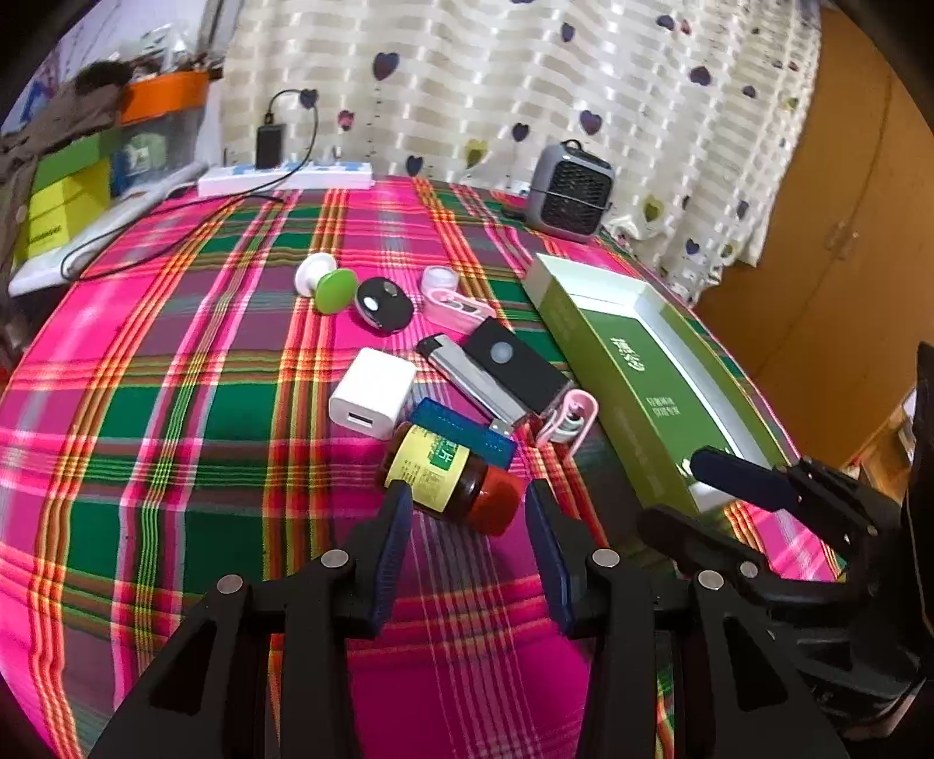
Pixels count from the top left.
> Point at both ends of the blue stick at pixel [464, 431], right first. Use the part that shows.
[514, 458] and [415, 405]
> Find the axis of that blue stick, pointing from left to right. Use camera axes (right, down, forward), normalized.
x=0.88, y=0.46, z=-0.14
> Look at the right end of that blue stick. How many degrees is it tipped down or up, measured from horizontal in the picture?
28° down
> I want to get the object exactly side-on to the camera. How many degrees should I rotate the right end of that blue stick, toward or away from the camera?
turn it 5° away from the camera
